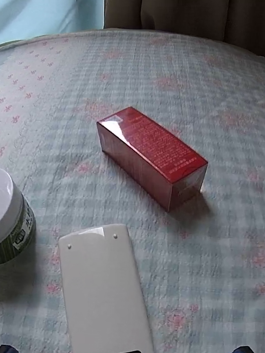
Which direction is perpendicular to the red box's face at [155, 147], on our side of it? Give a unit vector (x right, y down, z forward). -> (-0.05, -0.64, -0.77)
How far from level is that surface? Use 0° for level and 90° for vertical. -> 3 degrees
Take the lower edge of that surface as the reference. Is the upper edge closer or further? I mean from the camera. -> further
